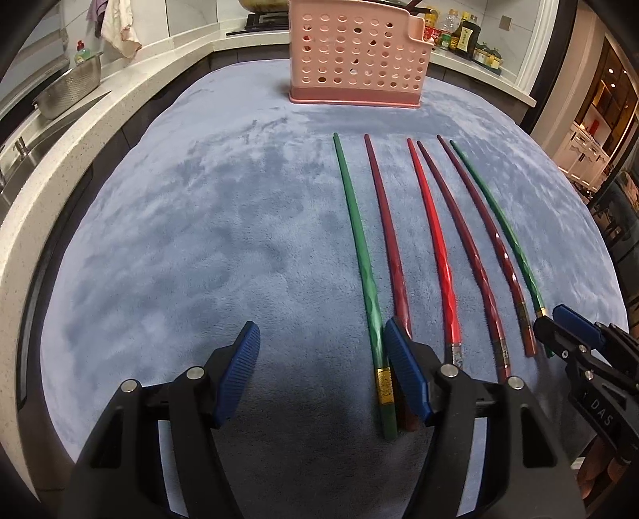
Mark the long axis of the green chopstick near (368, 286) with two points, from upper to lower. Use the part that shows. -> (334, 133) and (390, 440)
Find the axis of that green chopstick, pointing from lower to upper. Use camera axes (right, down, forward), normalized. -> x=-0.08, y=-0.86, z=0.50
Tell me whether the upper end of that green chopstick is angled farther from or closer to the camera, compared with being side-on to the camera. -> Farther from the camera
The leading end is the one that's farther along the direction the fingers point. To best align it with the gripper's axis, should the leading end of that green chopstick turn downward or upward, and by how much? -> Turn it downward by 44°
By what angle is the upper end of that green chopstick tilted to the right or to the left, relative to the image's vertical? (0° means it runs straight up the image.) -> To the left by 10°
